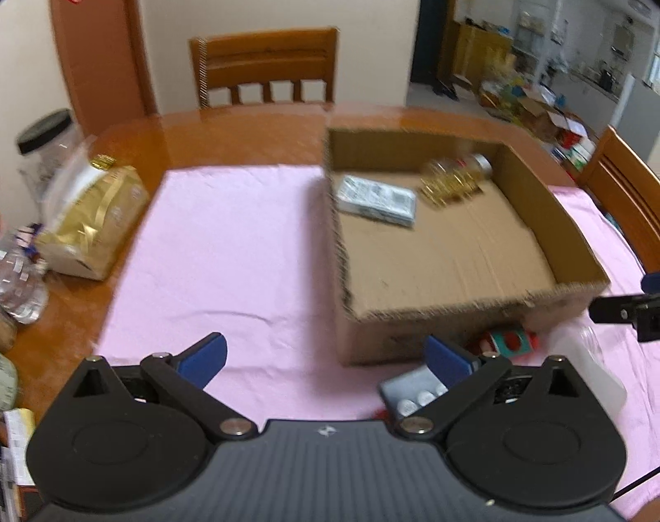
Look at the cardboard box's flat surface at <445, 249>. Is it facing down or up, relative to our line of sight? up
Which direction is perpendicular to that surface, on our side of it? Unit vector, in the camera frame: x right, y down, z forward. [0.04, -0.65, -0.76]
